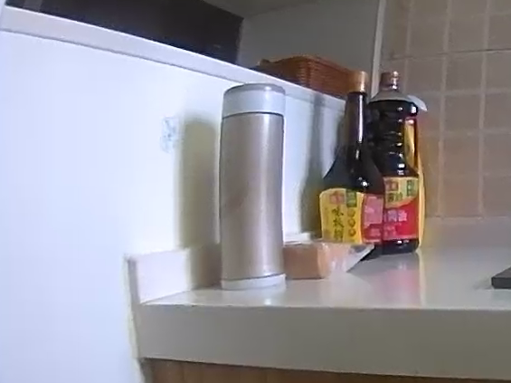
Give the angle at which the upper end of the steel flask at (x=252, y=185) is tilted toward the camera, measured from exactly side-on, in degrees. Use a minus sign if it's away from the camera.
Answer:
-4
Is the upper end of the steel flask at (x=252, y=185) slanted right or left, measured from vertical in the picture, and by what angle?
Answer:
Right by 1°.
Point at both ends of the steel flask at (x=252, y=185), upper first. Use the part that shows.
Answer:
(x=258, y=83) and (x=254, y=286)
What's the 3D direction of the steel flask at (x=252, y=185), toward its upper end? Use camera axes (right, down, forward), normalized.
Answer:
(-0.02, -1.00, 0.05)
